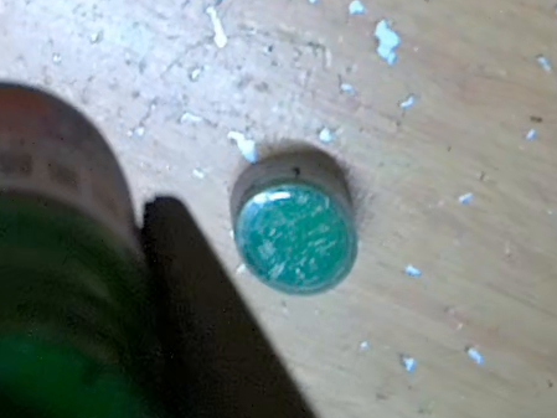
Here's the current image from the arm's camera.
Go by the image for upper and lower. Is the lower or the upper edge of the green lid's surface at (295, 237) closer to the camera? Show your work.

Normal (right, down, forward): (0.08, 0.55, -0.83)
Result: upper

